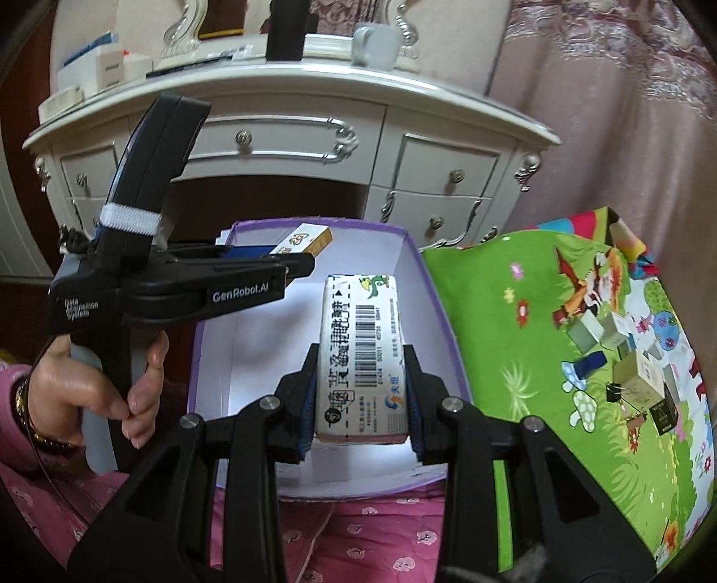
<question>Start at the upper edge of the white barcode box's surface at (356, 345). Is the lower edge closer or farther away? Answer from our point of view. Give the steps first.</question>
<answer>Normal (right, down, forward): [-0.02, -0.57, -0.82]
Result: Closer</answer>
